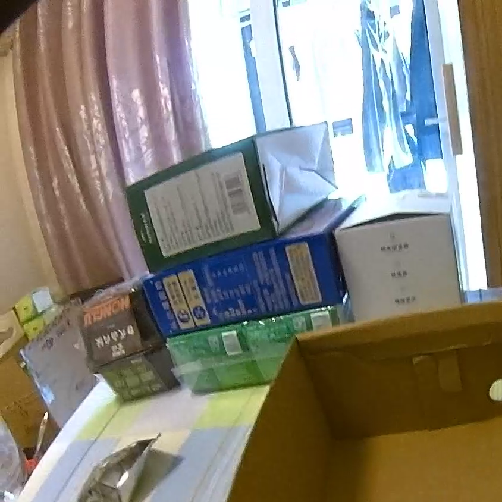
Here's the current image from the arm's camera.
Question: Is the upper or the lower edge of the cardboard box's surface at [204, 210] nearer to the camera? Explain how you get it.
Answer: Normal (right, down, forward): x=-0.42, y=0.32, z=-0.85
Result: upper

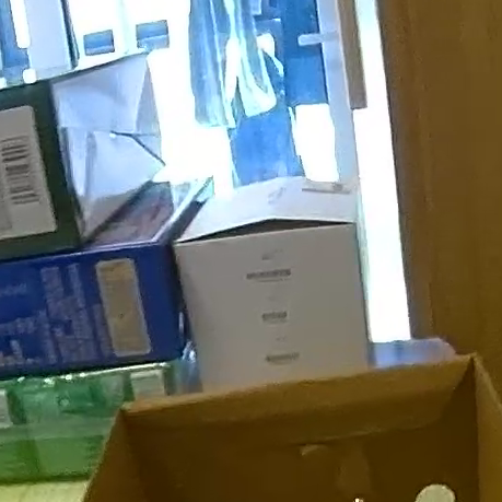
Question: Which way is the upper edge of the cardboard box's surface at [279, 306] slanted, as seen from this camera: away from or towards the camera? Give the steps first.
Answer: Normal (right, down, forward): x=-0.08, y=0.28, z=-0.96
Result: towards

